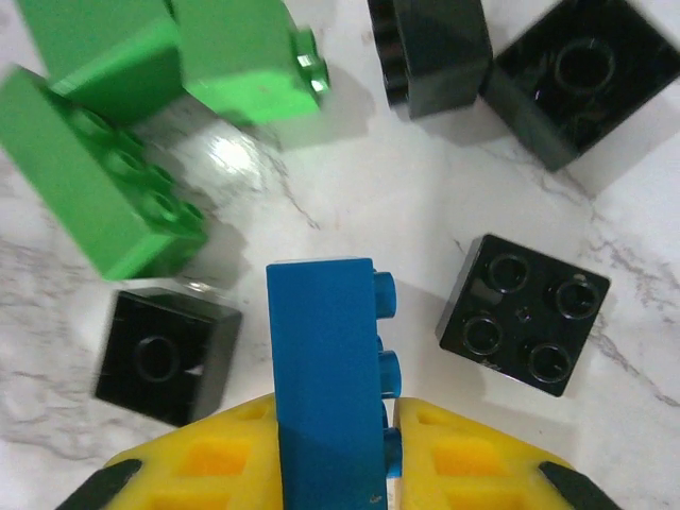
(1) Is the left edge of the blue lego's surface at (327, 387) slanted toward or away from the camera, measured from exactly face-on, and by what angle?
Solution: 3° toward the camera
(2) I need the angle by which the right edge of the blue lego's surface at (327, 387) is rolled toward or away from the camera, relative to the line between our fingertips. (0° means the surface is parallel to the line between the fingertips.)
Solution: 5° away from the camera
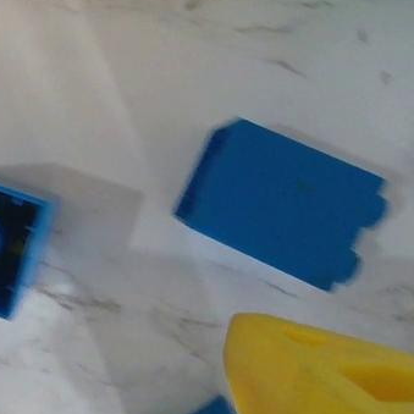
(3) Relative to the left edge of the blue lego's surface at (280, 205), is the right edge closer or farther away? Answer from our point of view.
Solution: farther away
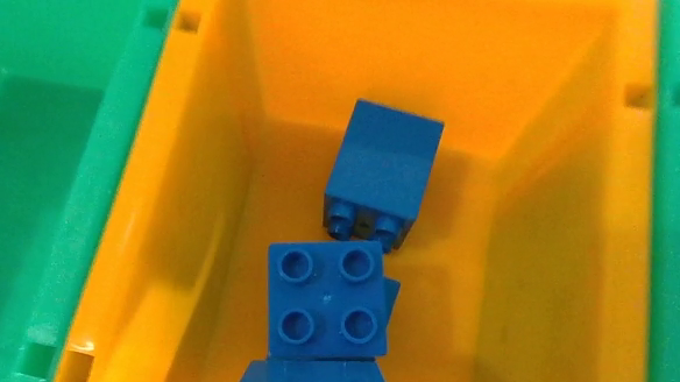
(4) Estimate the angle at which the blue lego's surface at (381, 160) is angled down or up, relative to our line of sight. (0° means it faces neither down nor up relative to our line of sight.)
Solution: 28° up
